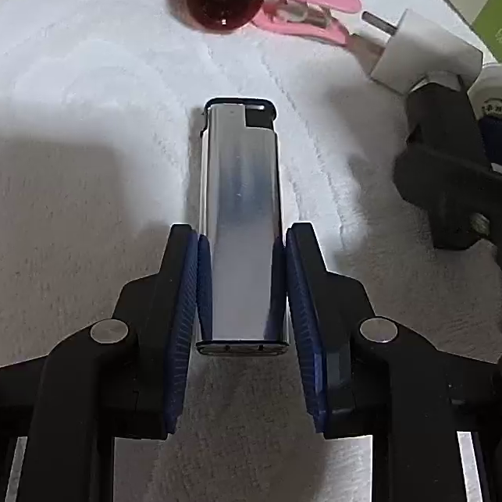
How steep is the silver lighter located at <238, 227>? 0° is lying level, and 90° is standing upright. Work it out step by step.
Ends: upper <238, 97>; lower <238, 356>
Axis, lower to upper (right, down, forward): x=-0.01, y=-0.91, z=0.42
Up: x=0.28, y=-0.40, z=-0.87
Result: 1 degree.
